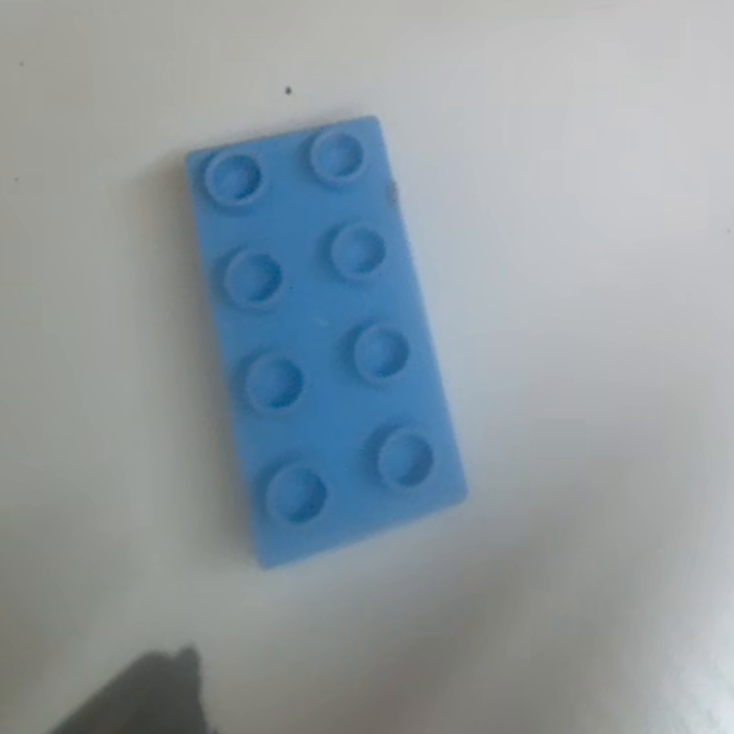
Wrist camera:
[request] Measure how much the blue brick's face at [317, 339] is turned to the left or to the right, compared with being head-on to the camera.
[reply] left by 3 degrees
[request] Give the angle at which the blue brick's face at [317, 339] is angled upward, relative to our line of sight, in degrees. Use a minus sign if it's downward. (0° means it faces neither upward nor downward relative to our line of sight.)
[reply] 12
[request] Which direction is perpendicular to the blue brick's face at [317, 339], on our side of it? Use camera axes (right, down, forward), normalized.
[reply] x=-0.01, y=-0.18, z=-0.98
